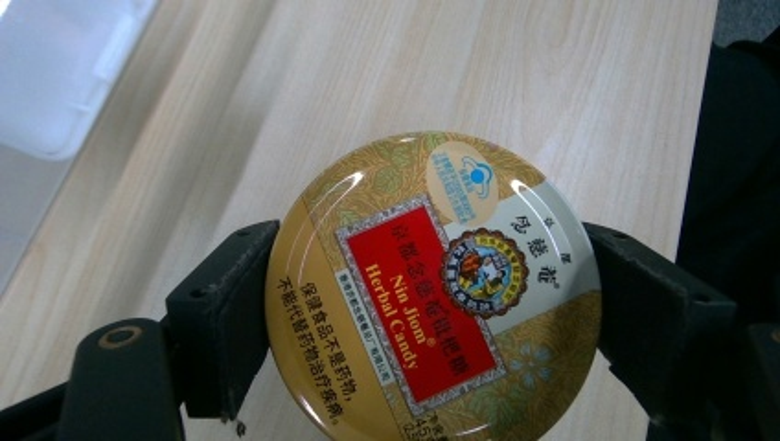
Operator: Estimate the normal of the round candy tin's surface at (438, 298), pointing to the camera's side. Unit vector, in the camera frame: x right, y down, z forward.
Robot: [0.01, -0.10, -0.99]
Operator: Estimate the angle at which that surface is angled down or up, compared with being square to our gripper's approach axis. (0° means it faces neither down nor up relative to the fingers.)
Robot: 23 deg up
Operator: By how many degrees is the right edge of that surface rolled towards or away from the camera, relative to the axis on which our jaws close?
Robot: 1 deg away
